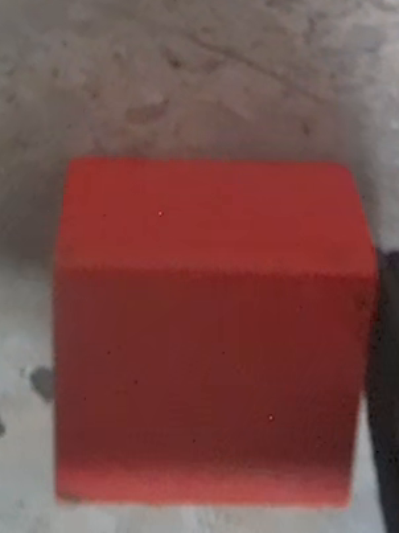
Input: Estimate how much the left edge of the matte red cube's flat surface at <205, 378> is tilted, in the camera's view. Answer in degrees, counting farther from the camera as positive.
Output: -4
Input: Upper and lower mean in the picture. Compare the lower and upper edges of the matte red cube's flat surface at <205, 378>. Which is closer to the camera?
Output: Upper.
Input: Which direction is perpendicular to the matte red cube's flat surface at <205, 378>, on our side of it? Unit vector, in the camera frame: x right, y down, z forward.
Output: x=0.05, y=0.64, z=-0.76
